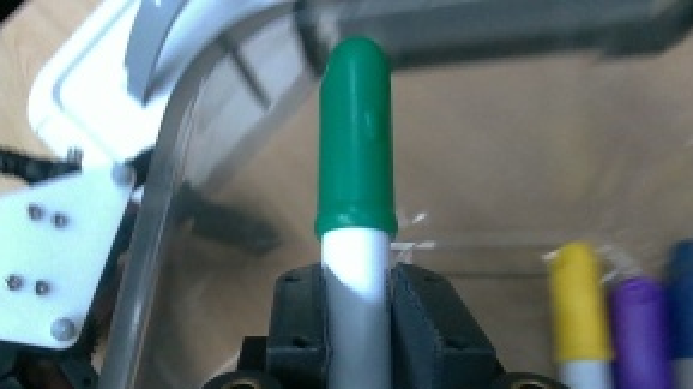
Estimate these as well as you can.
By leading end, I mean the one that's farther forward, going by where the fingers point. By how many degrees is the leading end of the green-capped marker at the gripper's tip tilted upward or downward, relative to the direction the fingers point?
Upward by 62°

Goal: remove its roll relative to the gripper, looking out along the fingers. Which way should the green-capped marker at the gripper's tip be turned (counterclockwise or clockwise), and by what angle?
Turn it counterclockwise by 4°

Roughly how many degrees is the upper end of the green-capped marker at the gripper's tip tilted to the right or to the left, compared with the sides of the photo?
To the right by 3°

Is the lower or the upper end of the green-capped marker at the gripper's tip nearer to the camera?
The lower end

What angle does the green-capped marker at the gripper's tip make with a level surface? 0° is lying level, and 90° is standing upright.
6°

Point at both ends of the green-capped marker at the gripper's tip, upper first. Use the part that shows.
363,37 and 353,237

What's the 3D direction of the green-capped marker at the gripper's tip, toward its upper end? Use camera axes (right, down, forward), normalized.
[0.05, -0.93, 0.35]

